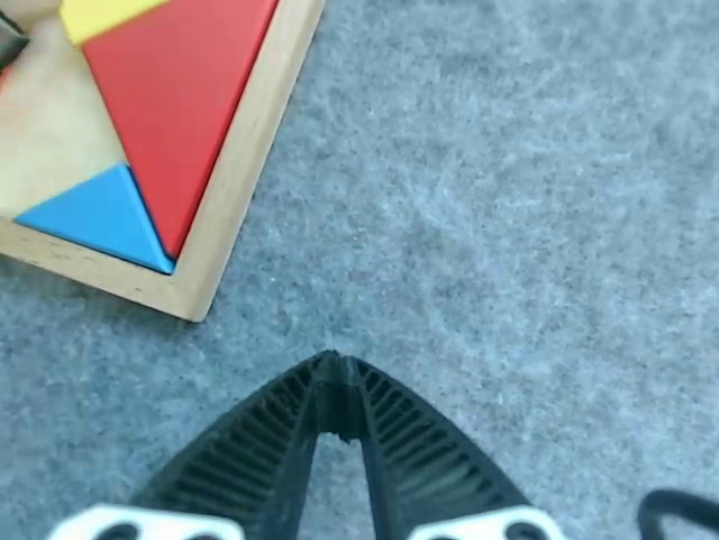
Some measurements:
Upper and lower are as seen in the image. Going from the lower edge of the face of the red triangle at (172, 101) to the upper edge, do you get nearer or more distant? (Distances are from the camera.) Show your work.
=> Normal (right, down, forward): (-0.06, -0.13, -0.99)
Result: More distant.
